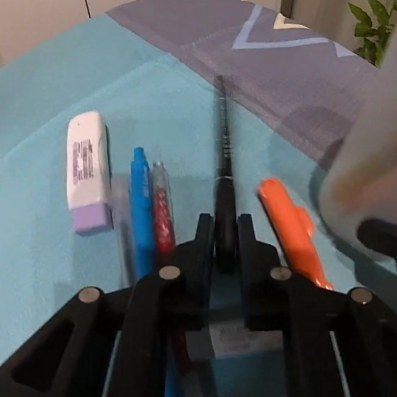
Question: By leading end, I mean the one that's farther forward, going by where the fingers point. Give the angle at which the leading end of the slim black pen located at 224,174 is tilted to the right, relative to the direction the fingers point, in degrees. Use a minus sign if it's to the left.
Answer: -1

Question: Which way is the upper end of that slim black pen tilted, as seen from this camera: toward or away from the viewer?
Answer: away

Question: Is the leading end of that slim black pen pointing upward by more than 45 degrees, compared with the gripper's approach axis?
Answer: no

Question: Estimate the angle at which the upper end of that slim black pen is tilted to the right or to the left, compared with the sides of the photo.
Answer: left by 1 degree

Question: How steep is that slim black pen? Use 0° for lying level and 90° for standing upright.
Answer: 6 degrees

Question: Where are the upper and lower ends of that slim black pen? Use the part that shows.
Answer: 222,75 and 226,273

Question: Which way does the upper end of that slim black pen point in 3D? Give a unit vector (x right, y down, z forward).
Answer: x=0.05, y=-0.84, z=0.54

